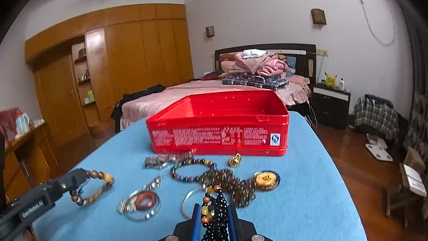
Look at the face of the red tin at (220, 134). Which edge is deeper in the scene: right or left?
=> left
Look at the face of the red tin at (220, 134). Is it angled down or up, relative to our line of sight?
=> down
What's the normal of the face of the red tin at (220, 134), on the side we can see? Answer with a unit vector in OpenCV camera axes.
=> x=-0.22, y=0.31, z=-0.92
